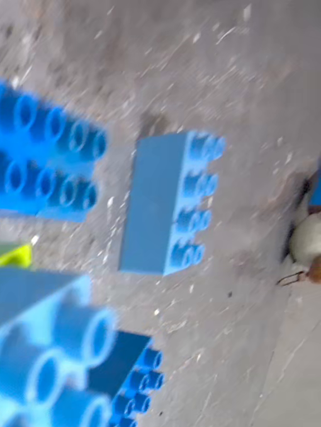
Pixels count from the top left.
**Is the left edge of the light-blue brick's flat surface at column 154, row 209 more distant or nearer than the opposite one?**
More distant

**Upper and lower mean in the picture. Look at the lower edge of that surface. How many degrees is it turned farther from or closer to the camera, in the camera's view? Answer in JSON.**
{"direction": "farther", "degrees": 2}

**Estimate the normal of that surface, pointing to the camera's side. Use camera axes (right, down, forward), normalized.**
(-0.30, 0.03, -0.95)

